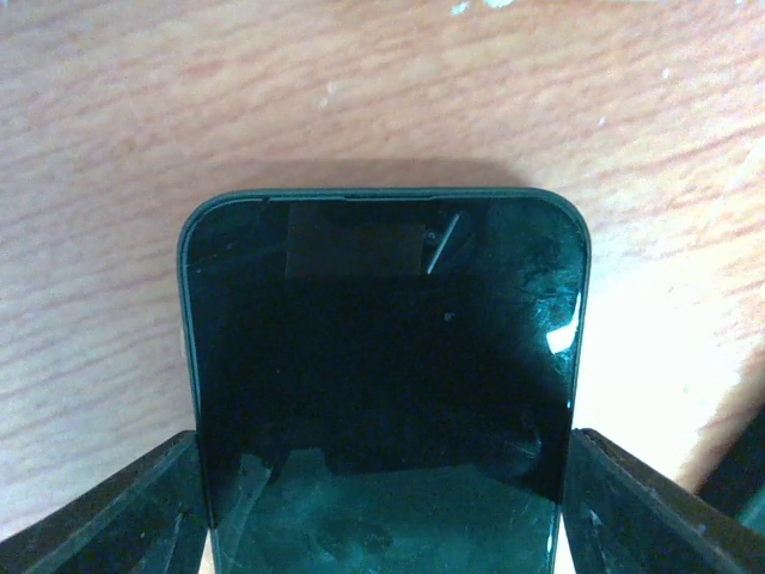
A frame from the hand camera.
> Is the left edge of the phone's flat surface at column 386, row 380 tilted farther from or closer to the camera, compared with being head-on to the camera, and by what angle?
Closer by 3 deg
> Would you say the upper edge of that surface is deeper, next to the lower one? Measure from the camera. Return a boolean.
False
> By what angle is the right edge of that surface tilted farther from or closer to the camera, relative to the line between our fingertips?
Farther by 3 deg
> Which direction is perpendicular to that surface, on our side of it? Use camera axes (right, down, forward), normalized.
(0.05, 0.19, -0.98)
